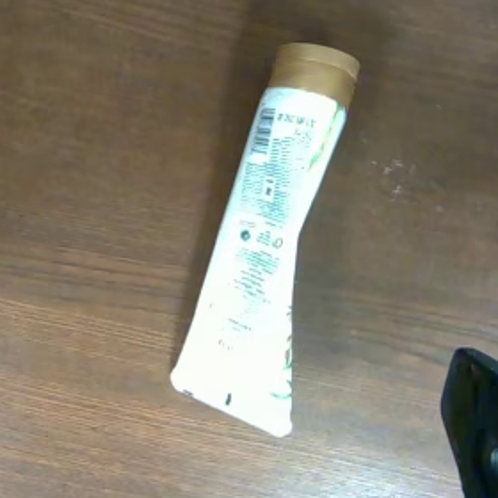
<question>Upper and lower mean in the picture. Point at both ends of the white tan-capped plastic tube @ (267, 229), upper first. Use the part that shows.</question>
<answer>(316, 45) and (216, 416)</answer>
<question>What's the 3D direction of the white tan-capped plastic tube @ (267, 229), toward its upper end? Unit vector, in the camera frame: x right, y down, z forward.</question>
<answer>(0.26, -0.95, -0.16)</answer>
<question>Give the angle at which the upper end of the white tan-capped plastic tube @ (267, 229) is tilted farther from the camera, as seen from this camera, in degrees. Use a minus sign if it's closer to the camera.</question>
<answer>-7</answer>
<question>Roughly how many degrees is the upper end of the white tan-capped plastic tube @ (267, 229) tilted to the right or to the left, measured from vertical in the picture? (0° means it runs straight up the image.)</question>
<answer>15 degrees right</answer>
